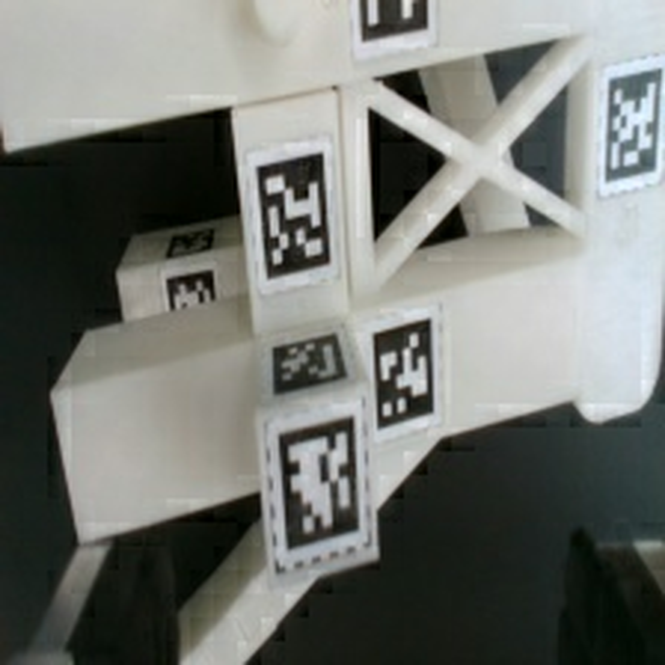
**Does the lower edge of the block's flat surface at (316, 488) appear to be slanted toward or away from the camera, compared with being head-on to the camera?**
Away from the camera

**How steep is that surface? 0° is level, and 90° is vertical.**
1 degree

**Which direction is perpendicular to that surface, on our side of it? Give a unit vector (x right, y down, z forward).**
x=0.13, y=0.32, z=-0.94

